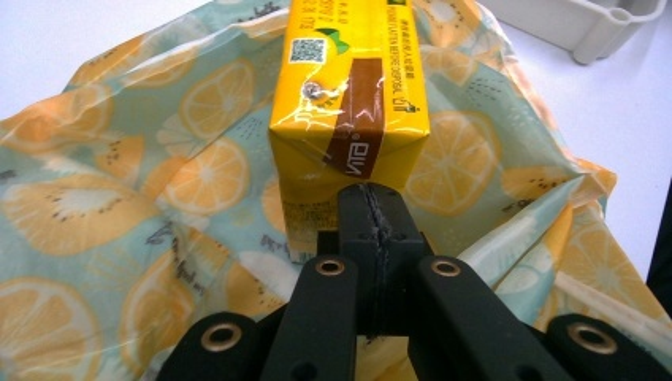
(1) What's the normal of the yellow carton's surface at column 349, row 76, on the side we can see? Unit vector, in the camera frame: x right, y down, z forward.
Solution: x=0.04, y=-0.40, z=-0.92
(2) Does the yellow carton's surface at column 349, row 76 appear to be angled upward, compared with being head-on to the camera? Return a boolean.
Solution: true
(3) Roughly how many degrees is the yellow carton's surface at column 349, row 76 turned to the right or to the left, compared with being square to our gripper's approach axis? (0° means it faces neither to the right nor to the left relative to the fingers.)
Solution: right by 3 deg
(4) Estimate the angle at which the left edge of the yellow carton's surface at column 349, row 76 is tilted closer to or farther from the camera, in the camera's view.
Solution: closer by 6 deg
